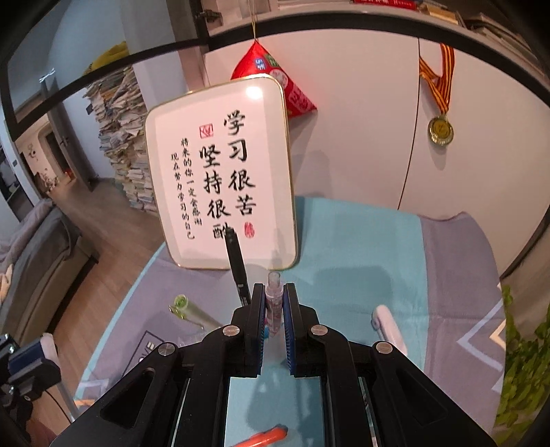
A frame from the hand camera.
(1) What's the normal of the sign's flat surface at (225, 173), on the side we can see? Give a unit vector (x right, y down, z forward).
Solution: x=-0.15, y=0.34, z=-0.93
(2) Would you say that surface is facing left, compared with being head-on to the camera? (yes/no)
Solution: Yes.
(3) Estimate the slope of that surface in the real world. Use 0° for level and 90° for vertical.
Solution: 64°.
